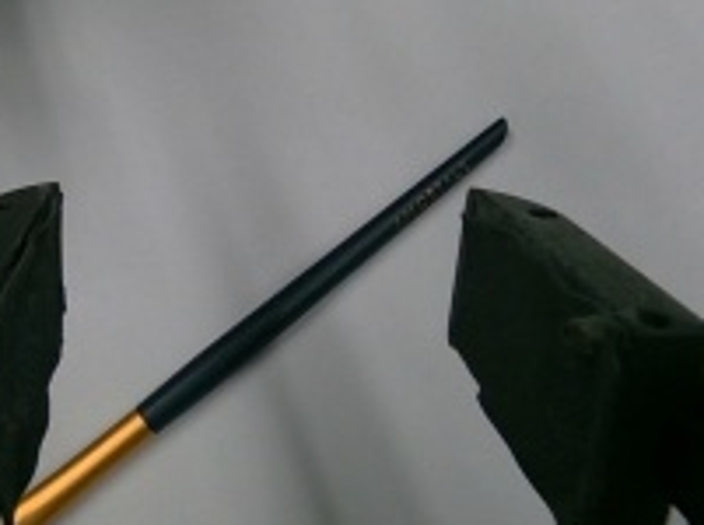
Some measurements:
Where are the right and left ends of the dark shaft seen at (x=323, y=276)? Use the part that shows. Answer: (x=506, y=125) and (x=146, y=422)
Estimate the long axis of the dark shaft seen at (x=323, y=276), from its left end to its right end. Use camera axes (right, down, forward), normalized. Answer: x=0.74, y=-0.62, z=0.25
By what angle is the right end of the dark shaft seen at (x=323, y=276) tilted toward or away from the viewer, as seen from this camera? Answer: 13° away
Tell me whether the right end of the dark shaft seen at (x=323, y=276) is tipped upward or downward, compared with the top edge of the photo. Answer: up
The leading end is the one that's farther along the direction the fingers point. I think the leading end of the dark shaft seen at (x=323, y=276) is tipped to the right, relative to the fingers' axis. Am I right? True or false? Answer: true
